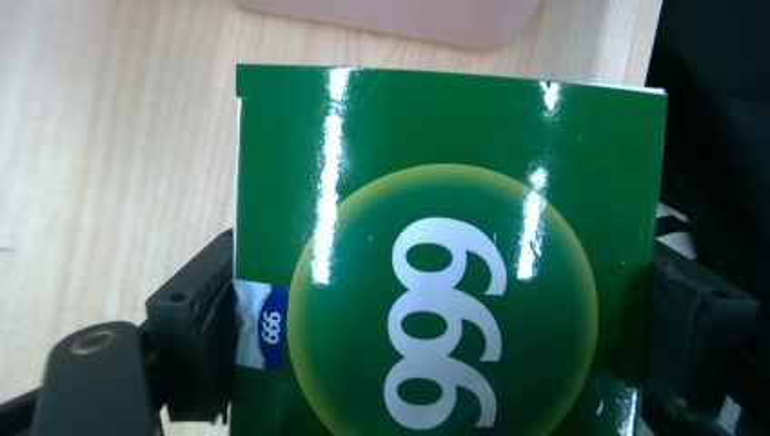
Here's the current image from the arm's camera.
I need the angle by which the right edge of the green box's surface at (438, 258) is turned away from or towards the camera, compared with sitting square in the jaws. 1 deg towards.
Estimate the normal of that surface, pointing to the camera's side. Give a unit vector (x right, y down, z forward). x=-0.01, y=0.05, z=-1.00
